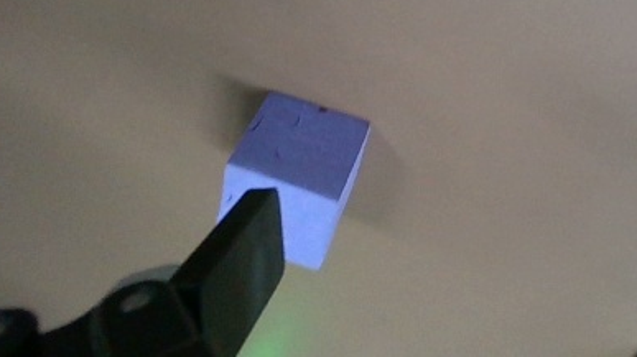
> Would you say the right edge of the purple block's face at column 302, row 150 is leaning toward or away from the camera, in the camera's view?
away from the camera
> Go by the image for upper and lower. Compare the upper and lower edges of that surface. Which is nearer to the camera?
the lower edge
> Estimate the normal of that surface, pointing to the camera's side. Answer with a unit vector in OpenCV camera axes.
x=0.18, y=-0.61, z=-0.77
